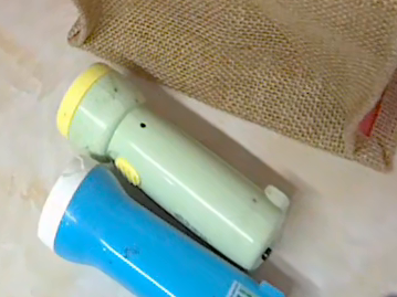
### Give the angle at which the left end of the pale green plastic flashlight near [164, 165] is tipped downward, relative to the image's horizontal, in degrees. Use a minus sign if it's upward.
-39

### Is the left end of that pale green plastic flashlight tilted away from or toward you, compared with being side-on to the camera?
Away.

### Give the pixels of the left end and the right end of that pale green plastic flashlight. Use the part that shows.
[70, 87] and [270, 251]

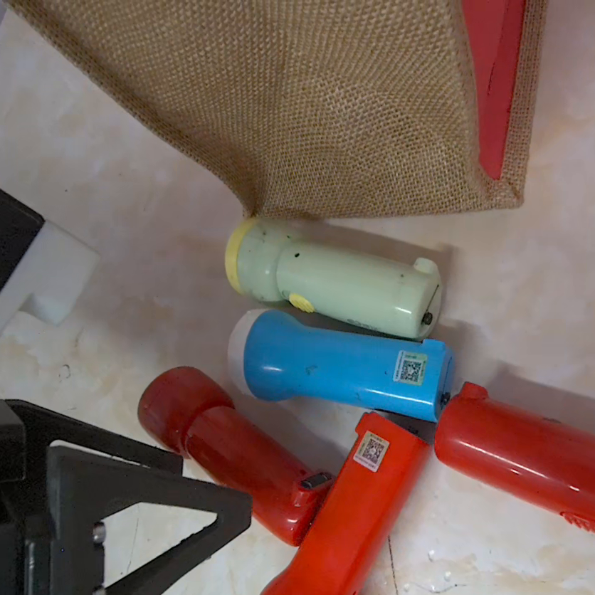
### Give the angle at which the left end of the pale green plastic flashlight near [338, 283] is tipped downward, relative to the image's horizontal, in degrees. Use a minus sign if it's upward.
-18

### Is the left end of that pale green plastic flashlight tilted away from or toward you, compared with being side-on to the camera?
Away.

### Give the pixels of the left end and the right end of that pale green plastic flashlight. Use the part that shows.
[226, 248] and [438, 315]

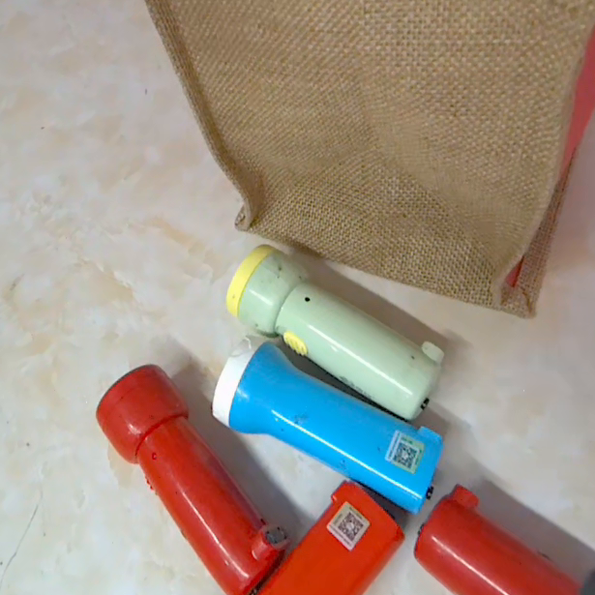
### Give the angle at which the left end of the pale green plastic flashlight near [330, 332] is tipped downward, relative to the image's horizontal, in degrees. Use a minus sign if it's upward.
-34

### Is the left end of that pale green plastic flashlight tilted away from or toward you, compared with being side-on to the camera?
Away.

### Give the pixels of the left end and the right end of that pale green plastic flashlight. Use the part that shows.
[237, 269] and [428, 399]

